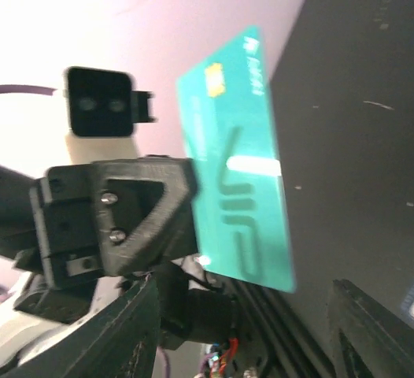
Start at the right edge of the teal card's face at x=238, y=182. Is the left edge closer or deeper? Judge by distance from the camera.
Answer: Deeper
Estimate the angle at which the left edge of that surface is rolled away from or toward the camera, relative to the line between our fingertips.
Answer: 48 degrees away
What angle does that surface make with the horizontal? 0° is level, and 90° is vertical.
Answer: 31 degrees
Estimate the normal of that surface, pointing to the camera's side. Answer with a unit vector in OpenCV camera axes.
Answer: (-0.81, 0.12, -0.57)
